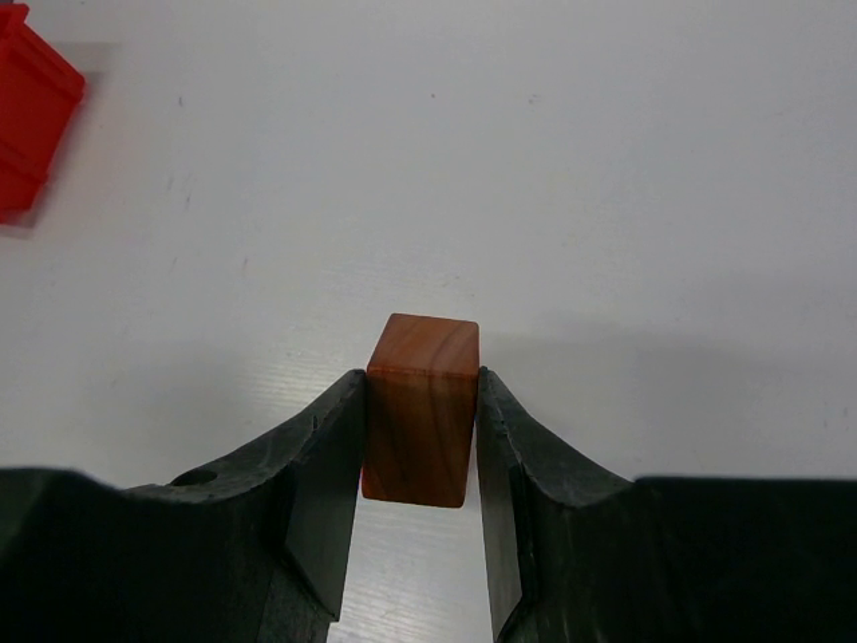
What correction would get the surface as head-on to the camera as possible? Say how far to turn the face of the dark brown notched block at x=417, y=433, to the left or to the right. turn it 7° right
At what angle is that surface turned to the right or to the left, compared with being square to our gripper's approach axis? 3° left
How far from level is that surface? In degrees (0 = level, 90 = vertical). 40°
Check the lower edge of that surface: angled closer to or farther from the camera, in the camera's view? farther
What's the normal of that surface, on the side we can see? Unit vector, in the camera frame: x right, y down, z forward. x=-0.08, y=0.37, z=-0.93
